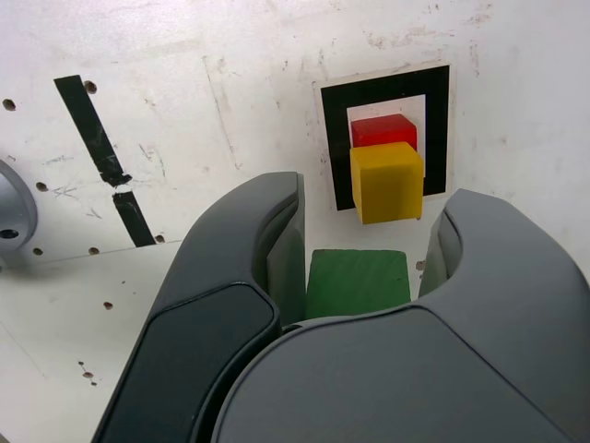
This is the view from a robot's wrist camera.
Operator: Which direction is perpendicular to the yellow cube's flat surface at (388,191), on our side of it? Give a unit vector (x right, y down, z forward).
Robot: (0.03, 0.49, -0.87)
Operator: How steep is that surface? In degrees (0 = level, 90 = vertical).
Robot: 0 degrees
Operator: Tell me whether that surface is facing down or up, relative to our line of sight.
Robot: Down
